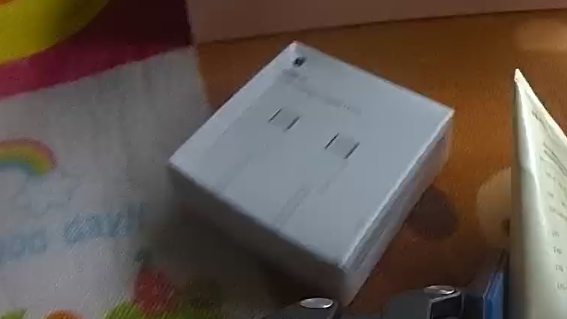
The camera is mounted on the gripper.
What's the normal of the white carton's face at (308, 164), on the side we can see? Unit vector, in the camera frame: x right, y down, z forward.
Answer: x=-0.15, y=-0.66, z=-0.74
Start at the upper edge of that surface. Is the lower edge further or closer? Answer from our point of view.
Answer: Closer
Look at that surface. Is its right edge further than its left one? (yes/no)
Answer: No
